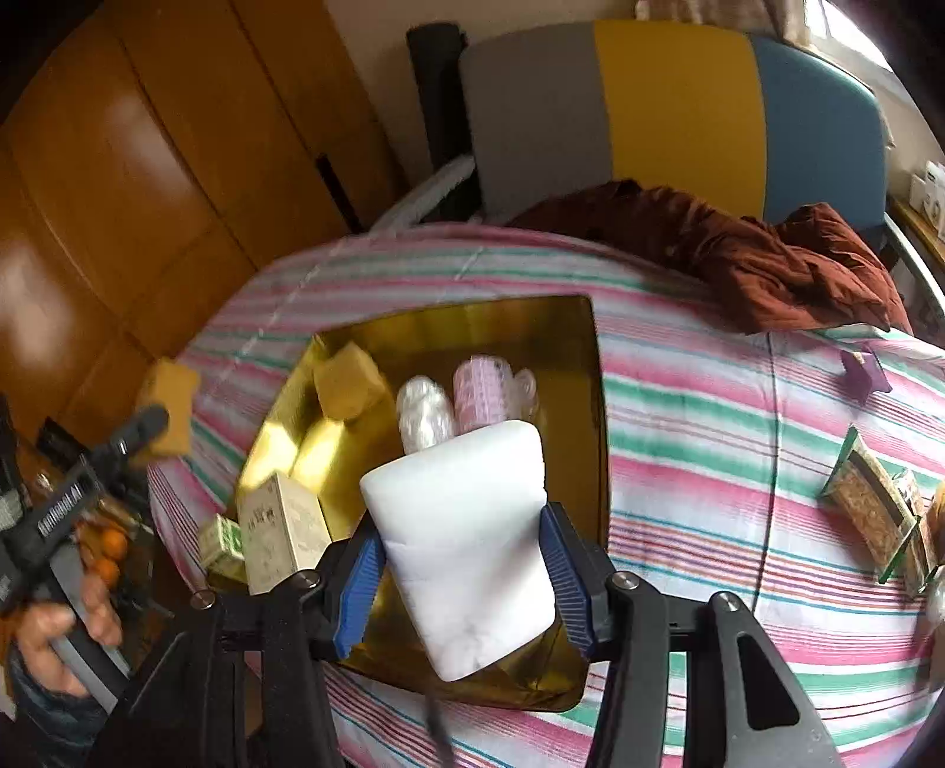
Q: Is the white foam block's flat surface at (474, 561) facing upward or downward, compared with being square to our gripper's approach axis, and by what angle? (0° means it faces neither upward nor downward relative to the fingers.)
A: up by 5 deg
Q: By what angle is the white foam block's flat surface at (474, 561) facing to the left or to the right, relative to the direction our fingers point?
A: right by 20 deg
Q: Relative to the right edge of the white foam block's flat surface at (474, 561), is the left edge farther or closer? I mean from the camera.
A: closer
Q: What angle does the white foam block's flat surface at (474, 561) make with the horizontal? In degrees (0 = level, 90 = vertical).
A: 58 deg
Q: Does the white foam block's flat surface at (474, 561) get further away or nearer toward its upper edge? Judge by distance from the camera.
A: nearer
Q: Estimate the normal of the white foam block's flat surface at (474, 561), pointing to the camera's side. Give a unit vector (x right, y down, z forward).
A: [0.36, 0.08, -0.93]
